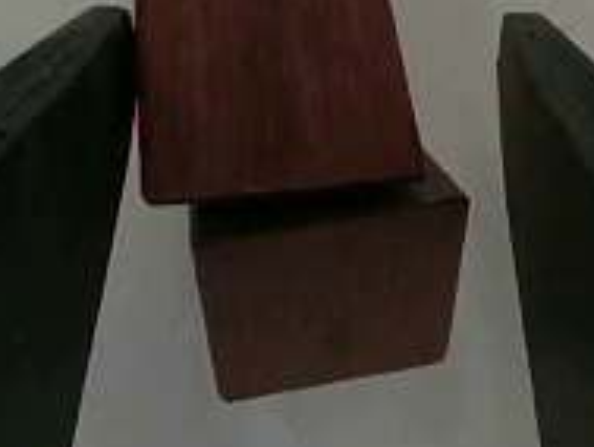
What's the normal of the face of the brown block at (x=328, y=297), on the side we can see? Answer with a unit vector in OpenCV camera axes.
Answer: [0.16, 0.83, -0.54]
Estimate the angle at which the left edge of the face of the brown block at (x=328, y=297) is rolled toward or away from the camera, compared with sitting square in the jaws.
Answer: Toward the camera by 12 deg
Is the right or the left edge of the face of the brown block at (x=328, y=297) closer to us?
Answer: The left edge
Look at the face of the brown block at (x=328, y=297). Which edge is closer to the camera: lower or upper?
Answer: The upper edge
